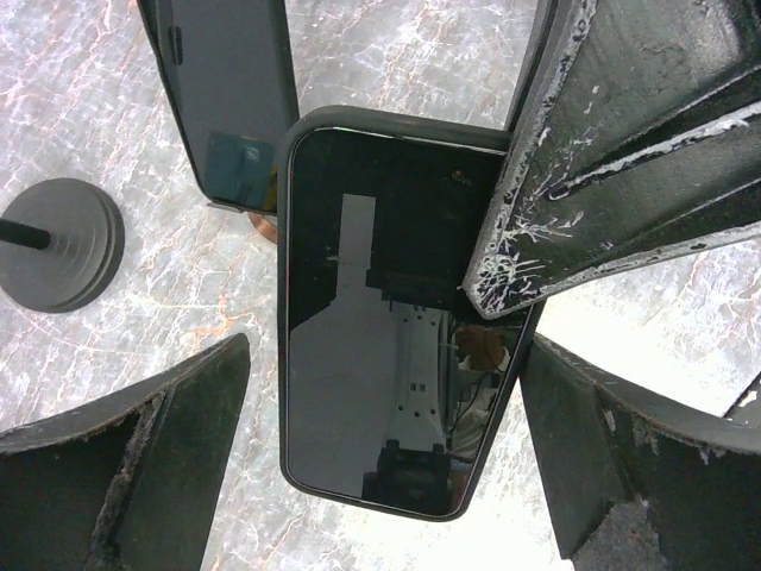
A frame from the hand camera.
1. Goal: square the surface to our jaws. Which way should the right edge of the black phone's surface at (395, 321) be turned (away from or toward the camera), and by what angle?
turn it 10 degrees away from the camera
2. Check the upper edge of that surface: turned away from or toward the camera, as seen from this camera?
toward the camera
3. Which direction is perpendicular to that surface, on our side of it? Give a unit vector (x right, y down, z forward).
x=-0.18, y=0.50, z=-0.85
